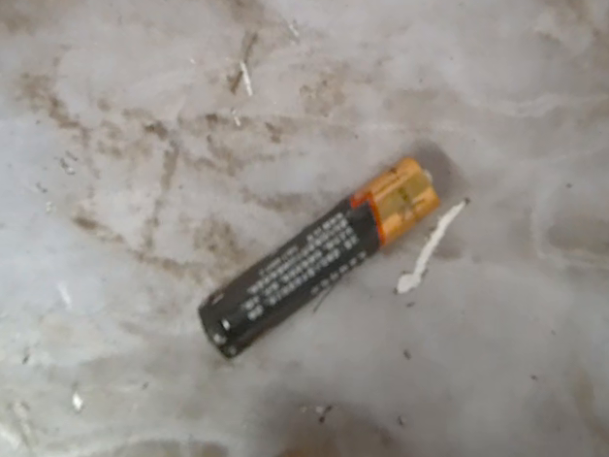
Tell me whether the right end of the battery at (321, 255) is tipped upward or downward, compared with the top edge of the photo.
up
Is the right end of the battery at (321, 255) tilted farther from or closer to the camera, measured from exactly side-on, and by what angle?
0°
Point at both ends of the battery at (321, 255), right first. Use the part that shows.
(430, 178) and (207, 335)
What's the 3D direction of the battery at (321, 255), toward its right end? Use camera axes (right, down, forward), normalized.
(0.84, -0.54, 0.00)
